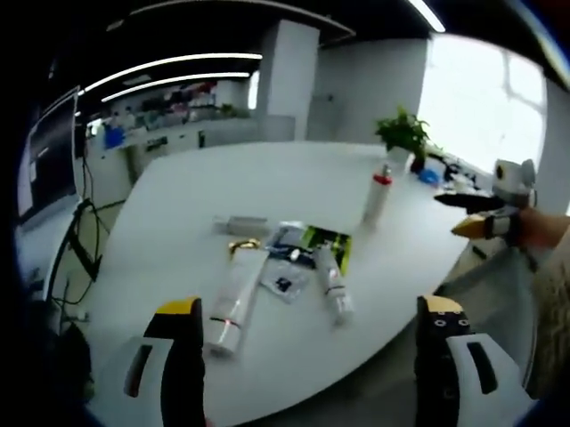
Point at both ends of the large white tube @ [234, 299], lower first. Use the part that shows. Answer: [217, 353] and [254, 245]
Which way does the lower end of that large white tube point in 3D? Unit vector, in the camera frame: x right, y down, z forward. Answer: (-0.10, 0.43, -0.90)
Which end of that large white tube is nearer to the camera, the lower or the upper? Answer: Lower.
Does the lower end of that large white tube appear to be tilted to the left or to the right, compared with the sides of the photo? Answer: Left.
